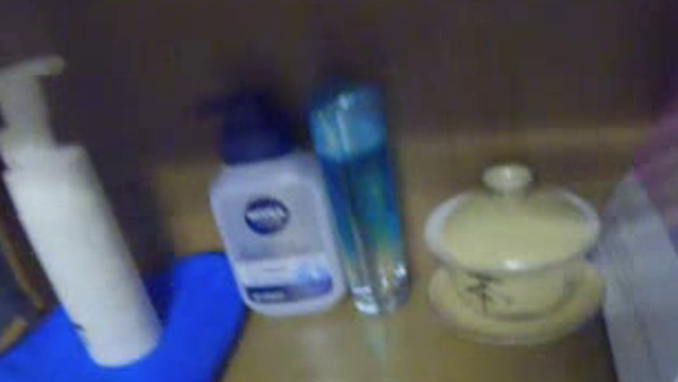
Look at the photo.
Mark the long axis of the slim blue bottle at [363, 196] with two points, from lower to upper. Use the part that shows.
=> [384, 312] and [342, 79]
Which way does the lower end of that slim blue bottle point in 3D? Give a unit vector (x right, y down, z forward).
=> [0.15, 0.85, 0.50]
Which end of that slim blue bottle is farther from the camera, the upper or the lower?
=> The lower end.
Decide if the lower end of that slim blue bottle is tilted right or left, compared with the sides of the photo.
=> Right.
